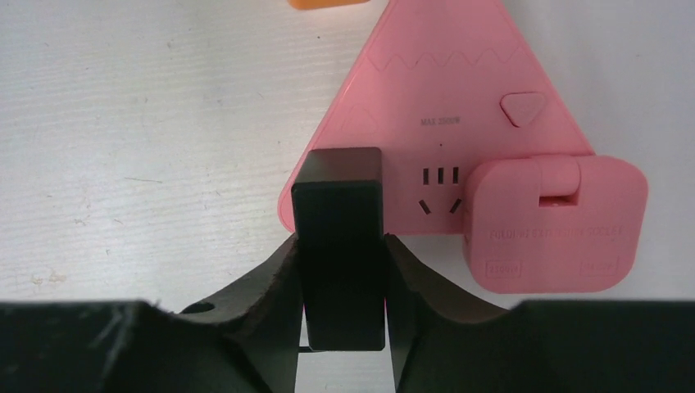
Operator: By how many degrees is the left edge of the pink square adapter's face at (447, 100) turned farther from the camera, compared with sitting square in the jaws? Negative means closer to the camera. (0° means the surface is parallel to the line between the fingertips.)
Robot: 6
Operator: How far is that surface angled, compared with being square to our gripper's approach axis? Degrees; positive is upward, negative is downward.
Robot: 33
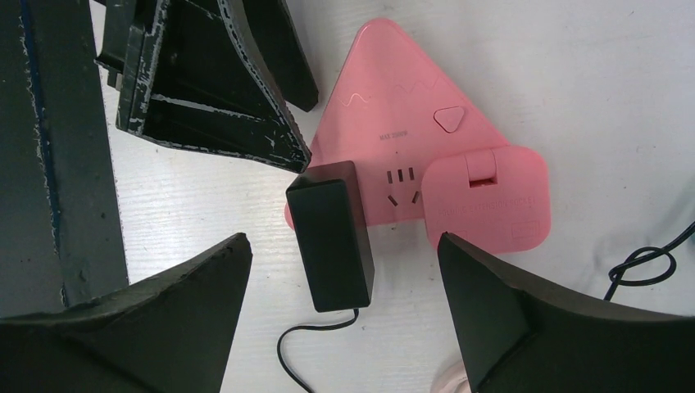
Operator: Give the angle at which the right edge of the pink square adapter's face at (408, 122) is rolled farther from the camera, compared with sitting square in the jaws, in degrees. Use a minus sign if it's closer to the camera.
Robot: -9
